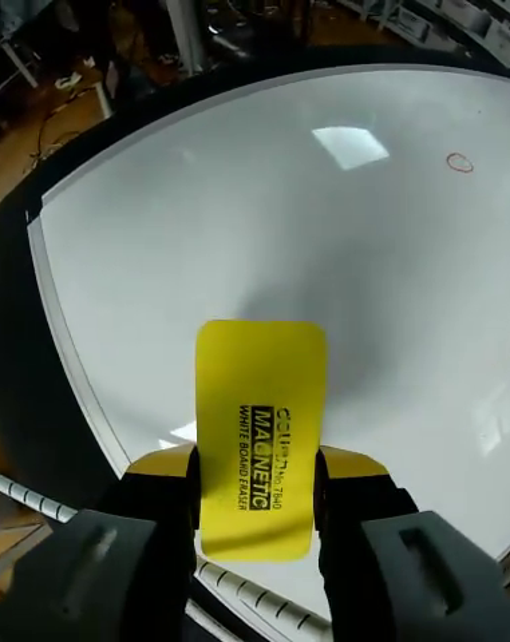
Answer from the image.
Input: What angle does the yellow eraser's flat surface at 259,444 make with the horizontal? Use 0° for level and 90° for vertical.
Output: 4°.
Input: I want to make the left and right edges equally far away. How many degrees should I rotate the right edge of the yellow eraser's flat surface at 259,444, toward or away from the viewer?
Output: Turn it 3° toward the viewer.
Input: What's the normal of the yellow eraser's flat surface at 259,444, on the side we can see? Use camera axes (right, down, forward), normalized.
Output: [0.03, -0.16, -0.99]
